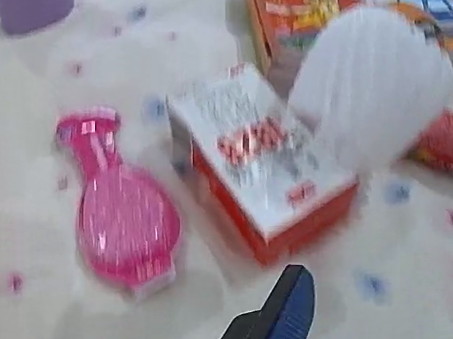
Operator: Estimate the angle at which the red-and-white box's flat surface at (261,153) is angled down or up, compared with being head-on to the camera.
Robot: 40 deg up.
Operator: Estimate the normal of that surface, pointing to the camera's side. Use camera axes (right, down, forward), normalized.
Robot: (-0.03, -0.61, -0.79)
